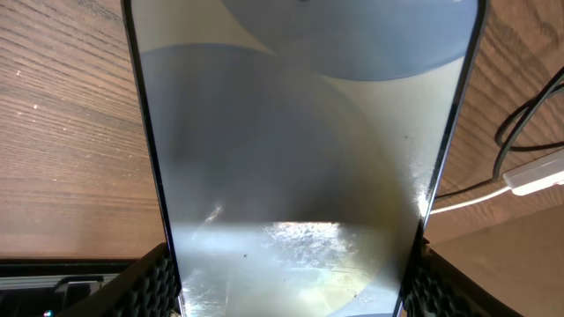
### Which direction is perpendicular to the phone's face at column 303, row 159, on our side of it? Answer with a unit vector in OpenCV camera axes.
x=-0.03, y=0.41, z=-0.91

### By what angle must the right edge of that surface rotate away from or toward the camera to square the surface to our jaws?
turn it 1 degree away from the camera

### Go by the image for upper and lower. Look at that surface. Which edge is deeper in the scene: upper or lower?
the lower edge

